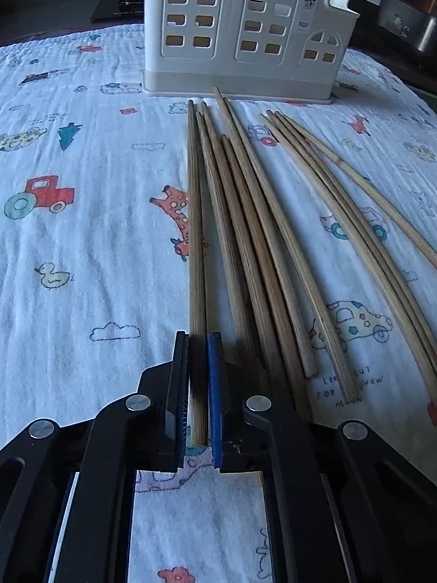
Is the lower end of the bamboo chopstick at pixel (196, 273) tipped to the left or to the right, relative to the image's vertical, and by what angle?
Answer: right by 1°
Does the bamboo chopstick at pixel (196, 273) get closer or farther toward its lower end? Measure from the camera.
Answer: closer
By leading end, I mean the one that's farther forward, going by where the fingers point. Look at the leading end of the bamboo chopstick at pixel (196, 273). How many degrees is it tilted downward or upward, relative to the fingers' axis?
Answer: up by 42°
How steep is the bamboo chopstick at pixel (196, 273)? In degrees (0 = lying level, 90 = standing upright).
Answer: 0°
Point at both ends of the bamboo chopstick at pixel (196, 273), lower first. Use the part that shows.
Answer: (201, 445) and (192, 101)
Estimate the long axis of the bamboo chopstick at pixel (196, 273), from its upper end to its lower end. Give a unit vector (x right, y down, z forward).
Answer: (0.06, 0.89, -0.46)
